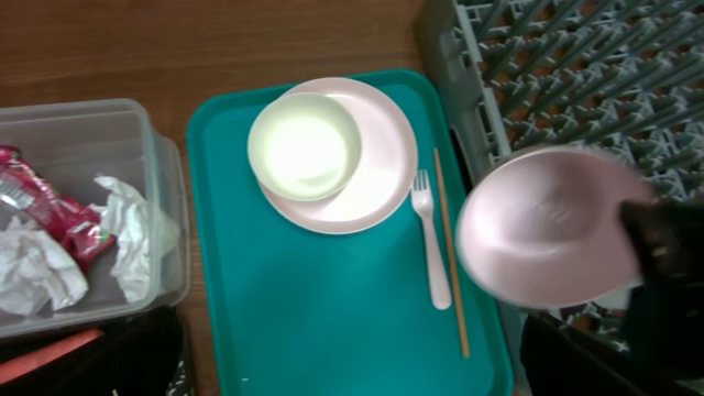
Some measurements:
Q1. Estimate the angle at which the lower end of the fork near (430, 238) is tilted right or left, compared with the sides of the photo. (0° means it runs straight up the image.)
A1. 11 deg right

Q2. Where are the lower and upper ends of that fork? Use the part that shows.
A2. (443, 309) and (417, 170)

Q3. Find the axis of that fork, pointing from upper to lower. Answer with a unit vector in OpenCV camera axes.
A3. x=0.15, y=0.97, z=-0.19

